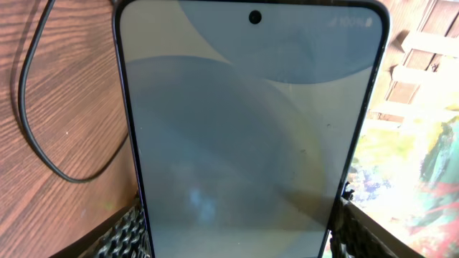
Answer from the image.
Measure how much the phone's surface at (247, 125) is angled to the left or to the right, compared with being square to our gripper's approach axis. 1 degree left.
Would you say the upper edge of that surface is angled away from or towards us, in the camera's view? Towards.
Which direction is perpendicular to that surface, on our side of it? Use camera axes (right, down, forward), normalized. (-0.02, 0.40, -0.92)
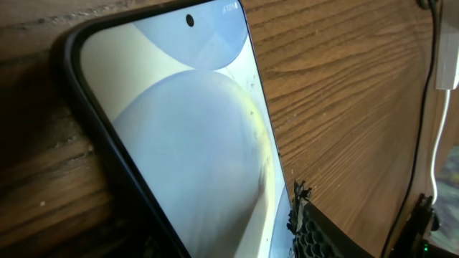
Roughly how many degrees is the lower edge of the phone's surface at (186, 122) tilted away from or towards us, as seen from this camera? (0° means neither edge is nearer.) 6 degrees away.
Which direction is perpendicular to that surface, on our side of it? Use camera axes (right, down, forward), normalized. (0.67, 0.11, -0.73)
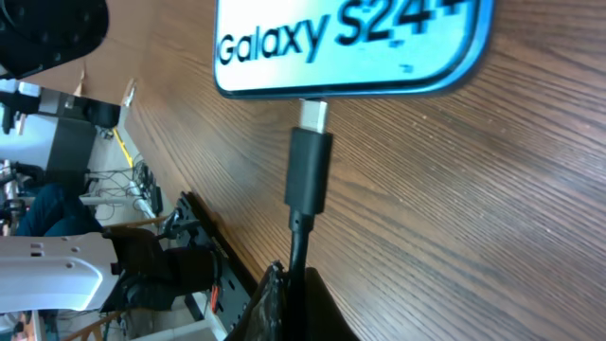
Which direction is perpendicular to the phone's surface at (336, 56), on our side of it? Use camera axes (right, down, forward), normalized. (-0.66, 0.08, -0.74)
